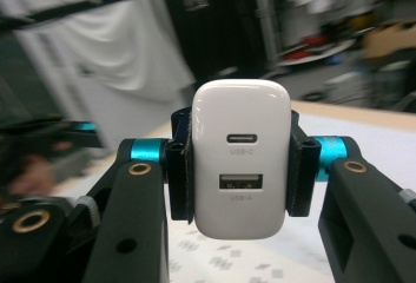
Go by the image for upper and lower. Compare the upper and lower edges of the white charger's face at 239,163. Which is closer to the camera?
upper
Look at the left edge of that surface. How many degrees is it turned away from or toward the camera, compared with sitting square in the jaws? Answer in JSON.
{"direction": "away", "degrees": 3}
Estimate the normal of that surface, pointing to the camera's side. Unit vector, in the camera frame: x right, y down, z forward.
(-0.06, 0.16, -0.98)
